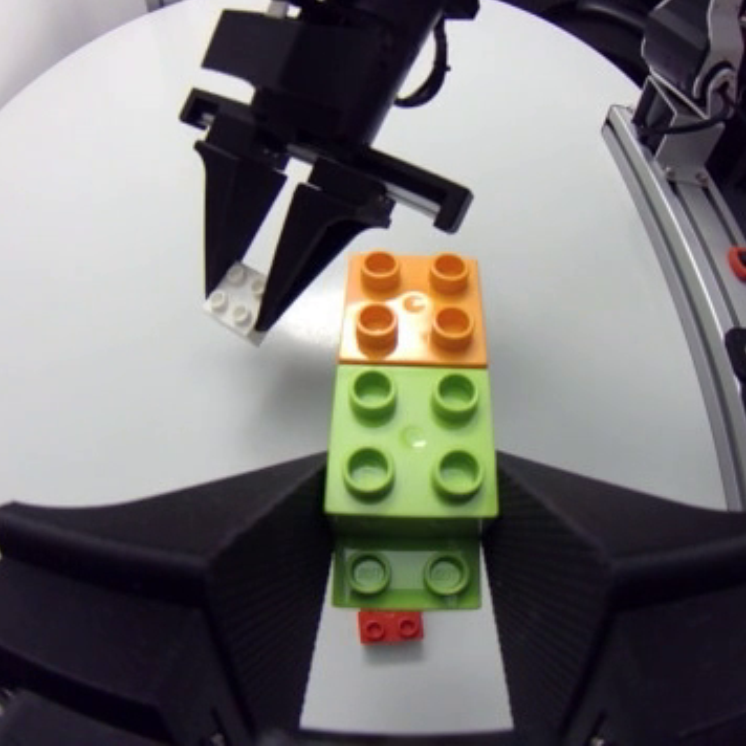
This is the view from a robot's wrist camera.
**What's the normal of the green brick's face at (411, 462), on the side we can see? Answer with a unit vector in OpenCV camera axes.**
(-0.06, -0.52, -0.86)

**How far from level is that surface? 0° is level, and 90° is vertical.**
6 deg

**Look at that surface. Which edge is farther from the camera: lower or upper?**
the upper edge

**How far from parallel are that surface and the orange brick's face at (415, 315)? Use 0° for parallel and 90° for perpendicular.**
4 deg

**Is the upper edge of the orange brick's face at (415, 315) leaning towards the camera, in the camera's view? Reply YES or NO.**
NO

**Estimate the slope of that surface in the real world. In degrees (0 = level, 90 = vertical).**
3 deg

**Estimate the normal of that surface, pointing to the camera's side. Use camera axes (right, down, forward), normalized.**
(-0.07, -0.45, -0.89)

